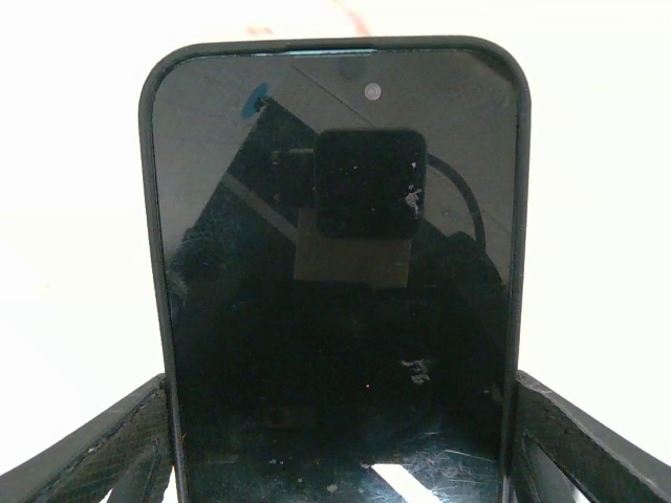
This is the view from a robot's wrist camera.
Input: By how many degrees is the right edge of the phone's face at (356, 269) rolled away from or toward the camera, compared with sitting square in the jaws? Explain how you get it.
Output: Normal (right, down, forward): x=-0.03, y=0.16, z=-0.99
Line between the fingertips: x=1.00, y=-0.01, z=-0.01
Result: 1° toward the camera
